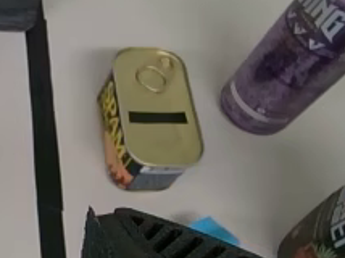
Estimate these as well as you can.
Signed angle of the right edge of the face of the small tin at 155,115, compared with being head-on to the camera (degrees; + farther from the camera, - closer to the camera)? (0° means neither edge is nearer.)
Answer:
22
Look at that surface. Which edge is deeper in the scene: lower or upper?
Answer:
The upper edge.
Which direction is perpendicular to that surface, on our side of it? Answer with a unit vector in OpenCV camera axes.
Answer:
[0.35, -0.50, -0.79]
